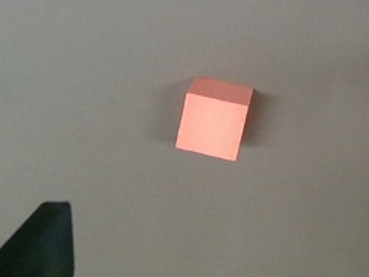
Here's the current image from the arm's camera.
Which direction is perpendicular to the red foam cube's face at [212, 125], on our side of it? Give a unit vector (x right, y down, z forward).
[-0.19, 0.39, -0.90]
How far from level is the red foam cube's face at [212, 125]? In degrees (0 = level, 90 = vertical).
1°
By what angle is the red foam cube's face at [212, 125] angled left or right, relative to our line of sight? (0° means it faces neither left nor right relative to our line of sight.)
9° left
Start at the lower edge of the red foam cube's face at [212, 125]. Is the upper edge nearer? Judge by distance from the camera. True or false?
true
